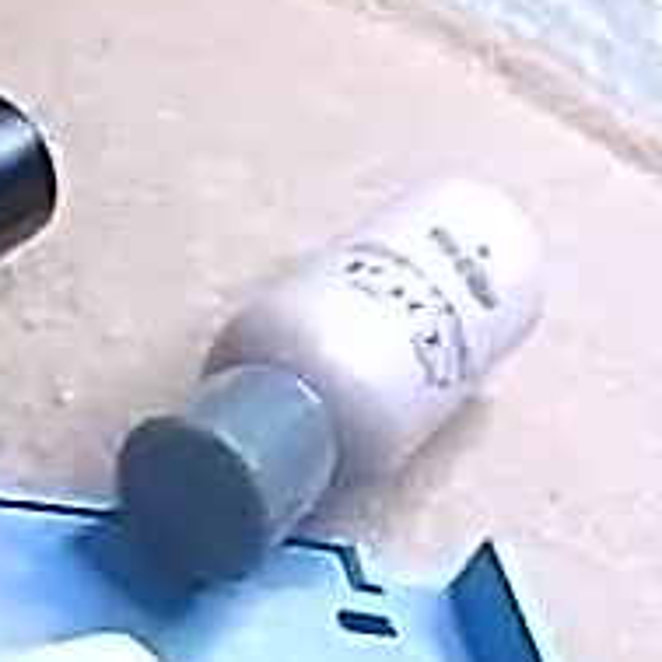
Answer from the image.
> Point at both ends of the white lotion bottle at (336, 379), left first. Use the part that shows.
(142, 544) and (525, 214)
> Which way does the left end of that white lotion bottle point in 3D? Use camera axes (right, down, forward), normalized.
[-0.47, 0.38, -0.80]
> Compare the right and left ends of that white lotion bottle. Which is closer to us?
the left end
